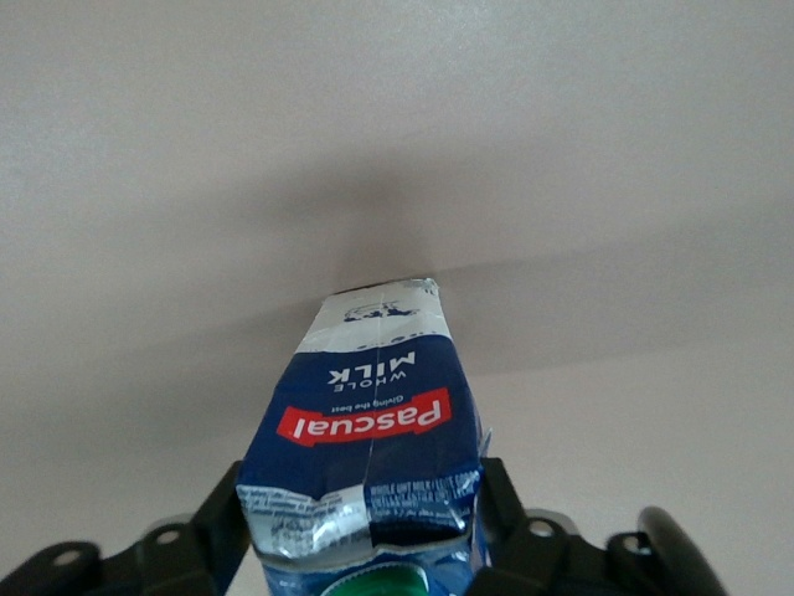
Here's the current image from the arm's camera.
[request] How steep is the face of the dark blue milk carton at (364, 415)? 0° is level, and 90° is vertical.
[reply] 87°
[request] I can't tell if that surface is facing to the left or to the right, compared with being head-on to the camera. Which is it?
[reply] Left
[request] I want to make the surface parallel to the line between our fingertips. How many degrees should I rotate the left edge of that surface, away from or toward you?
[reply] Turn it 4° toward me
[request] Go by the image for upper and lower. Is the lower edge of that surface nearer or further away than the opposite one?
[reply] Nearer
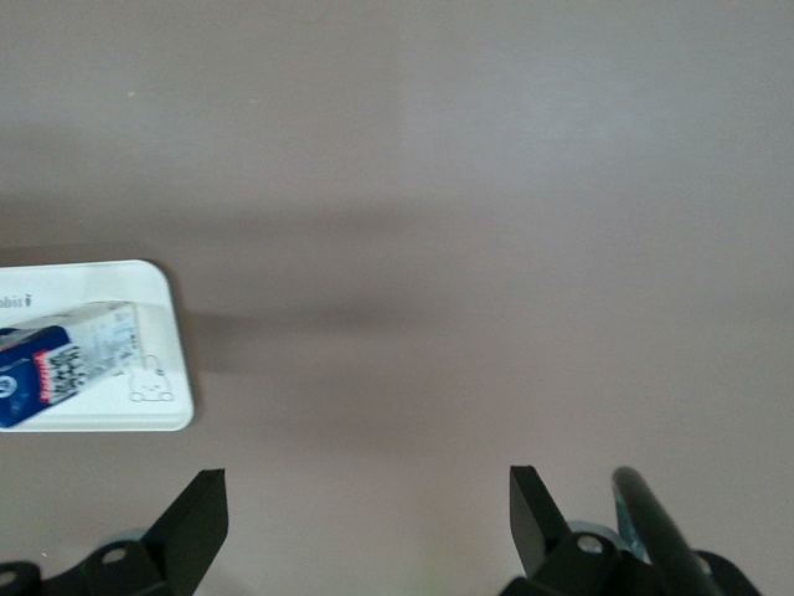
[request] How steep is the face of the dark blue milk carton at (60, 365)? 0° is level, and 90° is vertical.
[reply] 88°
